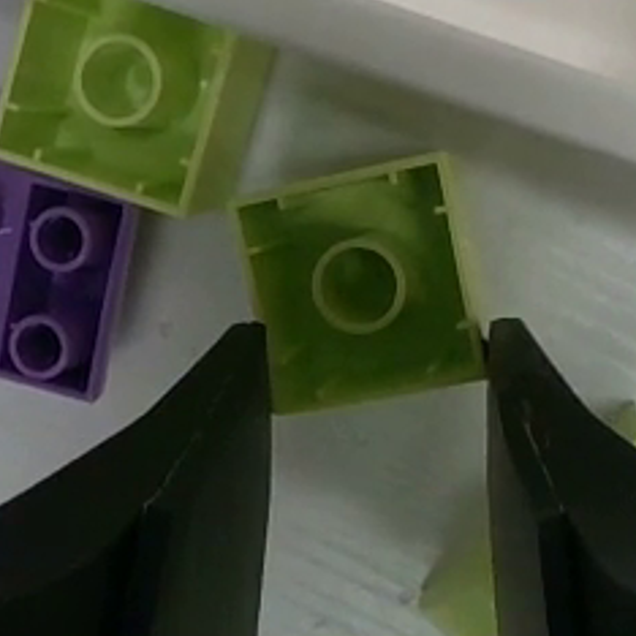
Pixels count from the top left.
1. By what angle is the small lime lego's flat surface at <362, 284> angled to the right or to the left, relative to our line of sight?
9 degrees left
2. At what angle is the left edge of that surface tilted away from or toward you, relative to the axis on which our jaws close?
6 degrees away
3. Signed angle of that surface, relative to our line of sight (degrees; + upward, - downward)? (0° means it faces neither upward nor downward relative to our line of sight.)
-1
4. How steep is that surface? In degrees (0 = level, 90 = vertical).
9 degrees
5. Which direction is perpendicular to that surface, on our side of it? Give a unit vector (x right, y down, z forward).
x=-0.20, y=0.04, z=-0.98
